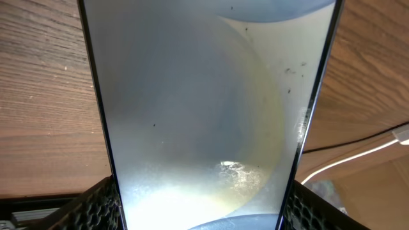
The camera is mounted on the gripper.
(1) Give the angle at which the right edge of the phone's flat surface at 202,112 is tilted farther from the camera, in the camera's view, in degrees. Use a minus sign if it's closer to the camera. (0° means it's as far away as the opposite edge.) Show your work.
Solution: Normal (right, down, forward): [-0.03, 0.43, -0.90]
Result: -3
